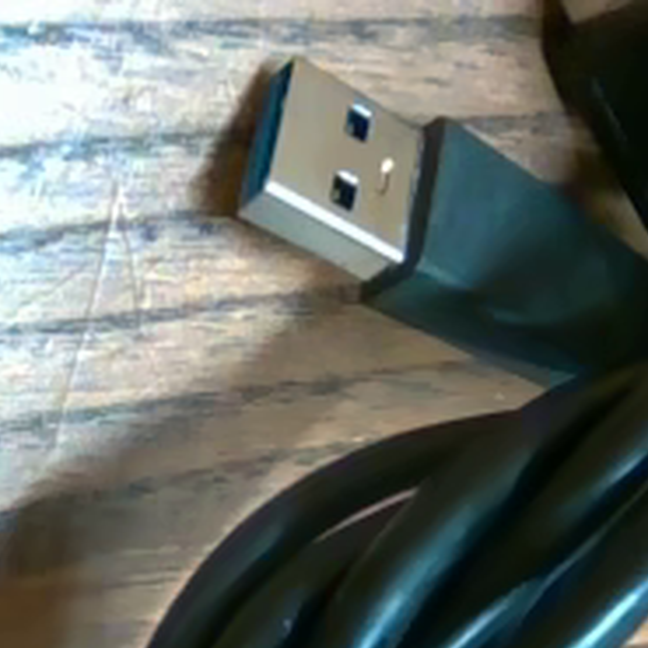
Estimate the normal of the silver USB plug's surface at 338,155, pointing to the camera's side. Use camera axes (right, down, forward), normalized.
(0.62, -0.08, -0.78)

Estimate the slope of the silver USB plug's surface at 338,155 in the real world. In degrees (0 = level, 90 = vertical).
14 deg

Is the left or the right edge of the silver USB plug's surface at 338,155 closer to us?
the left edge

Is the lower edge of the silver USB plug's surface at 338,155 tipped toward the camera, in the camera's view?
yes

